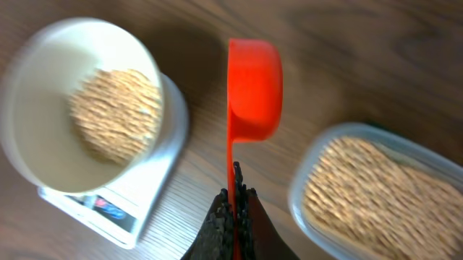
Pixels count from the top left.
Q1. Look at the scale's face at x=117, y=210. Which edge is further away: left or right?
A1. The left edge

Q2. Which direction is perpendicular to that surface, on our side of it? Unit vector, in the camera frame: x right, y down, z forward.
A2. [-0.17, 0.04, -0.98]

